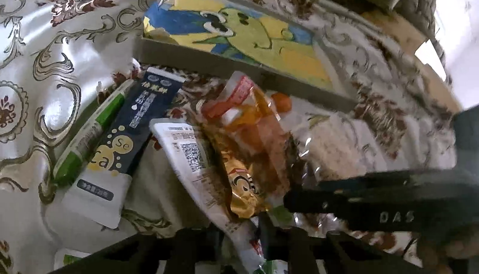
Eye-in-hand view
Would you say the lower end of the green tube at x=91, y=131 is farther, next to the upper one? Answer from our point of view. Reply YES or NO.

NO

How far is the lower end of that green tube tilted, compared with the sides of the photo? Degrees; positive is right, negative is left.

-35

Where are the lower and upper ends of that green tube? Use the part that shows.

x=56, y=188 and x=134, y=79

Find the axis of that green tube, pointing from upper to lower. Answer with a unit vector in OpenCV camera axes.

x=-0.06, y=0.65, z=-0.75

